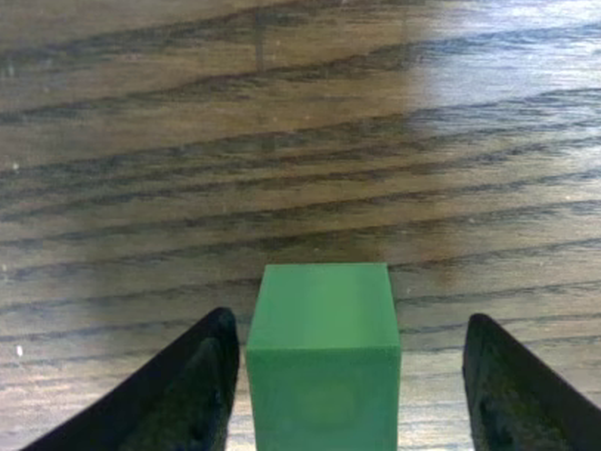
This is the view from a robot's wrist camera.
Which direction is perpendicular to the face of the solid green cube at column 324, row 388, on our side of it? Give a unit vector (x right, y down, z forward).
(-0.05, 0.39, -0.92)
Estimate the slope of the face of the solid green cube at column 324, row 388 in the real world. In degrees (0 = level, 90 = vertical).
4°
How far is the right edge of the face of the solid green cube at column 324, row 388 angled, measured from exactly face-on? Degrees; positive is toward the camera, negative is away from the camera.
0
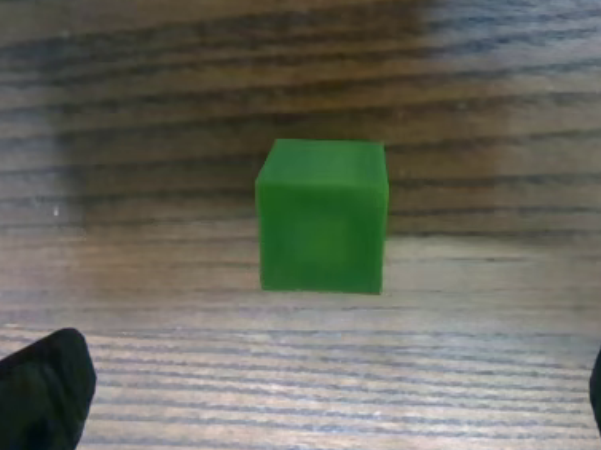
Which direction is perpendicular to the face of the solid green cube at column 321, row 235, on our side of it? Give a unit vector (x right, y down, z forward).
(-0.12, 0.41, -0.90)
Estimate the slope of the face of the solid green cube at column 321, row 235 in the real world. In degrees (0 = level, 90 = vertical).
2°
